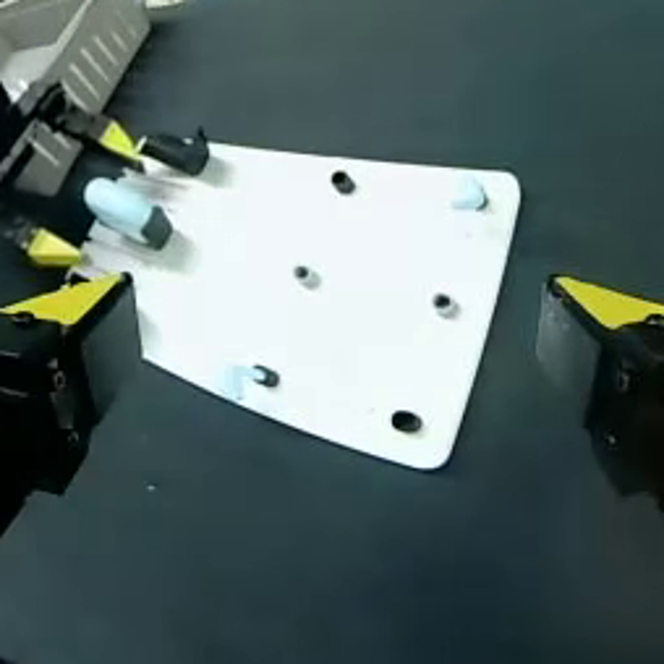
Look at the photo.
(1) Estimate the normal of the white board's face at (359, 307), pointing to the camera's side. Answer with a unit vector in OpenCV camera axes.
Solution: [-0.40, -0.28, -0.88]
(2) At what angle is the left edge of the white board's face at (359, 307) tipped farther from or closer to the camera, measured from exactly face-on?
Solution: 22 degrees farther
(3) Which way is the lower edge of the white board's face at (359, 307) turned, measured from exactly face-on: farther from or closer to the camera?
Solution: Closer
